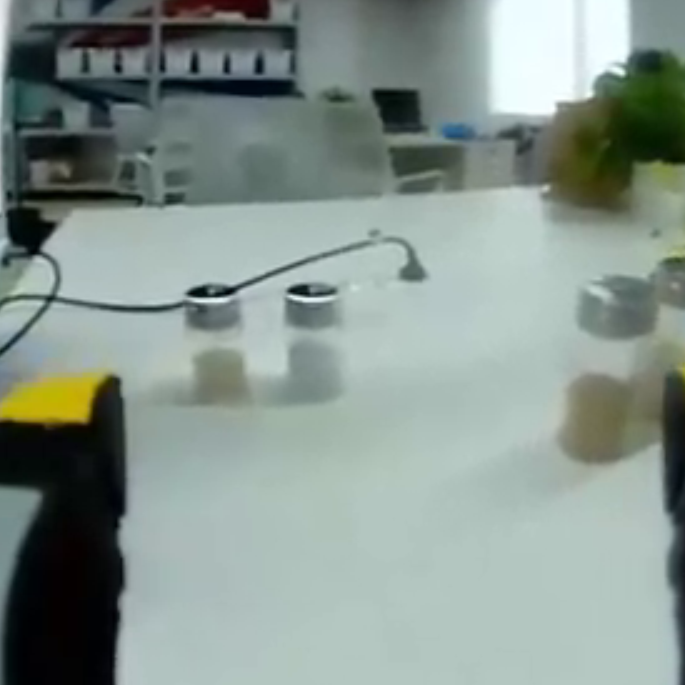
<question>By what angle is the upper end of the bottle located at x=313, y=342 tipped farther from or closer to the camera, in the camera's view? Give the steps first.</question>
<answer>Ends: upper x=312, y=283; lower x=316, y=401
Axis, lower to upper (right, down, forward): [-0.01, -0.91, -0.42]
Result: Closer by 25 degrees</answer>
